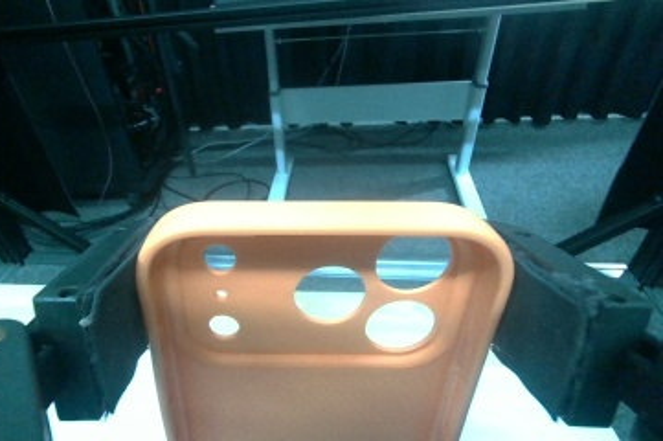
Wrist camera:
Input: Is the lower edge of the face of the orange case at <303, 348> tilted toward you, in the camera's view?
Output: No.
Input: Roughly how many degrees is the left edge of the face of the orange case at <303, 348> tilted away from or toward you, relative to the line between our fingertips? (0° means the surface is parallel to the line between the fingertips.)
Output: Away from me by 2°.
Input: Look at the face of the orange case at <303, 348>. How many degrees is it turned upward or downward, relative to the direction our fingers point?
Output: Downward by 4°.
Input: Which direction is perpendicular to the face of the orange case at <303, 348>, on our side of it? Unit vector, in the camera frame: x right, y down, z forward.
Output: (0.11, 0.38, -0.92)
